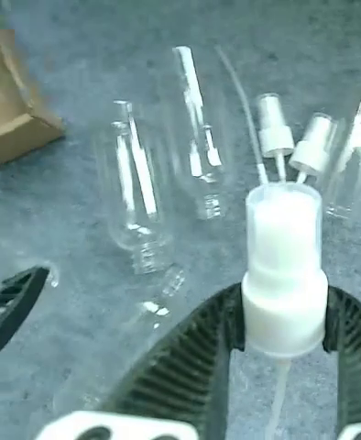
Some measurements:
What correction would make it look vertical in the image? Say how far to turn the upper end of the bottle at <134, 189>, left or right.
Turn it right by 10 degrees.
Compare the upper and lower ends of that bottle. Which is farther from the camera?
Upper.
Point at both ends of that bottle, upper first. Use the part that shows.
<118, 101> and <149, 272>
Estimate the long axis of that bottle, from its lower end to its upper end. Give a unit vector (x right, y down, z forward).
x=-0.17, y=-0.98, z=0.11
